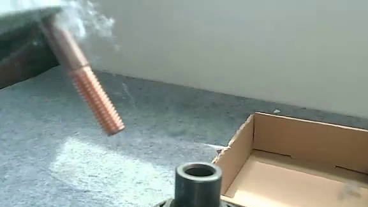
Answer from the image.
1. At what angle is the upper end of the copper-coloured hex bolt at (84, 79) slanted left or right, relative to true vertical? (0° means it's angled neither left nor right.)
15° left
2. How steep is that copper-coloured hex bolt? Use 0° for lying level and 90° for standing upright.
67°
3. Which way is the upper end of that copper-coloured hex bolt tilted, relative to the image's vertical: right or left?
Left
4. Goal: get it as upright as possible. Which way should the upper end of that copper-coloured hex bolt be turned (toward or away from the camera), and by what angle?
Turn it 18° toward the camera
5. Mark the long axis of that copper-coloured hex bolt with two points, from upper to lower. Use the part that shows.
(47, 18) and (117, 132)
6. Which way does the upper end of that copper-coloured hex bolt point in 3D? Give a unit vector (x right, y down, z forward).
(-0.43, -0.88, -0.19)
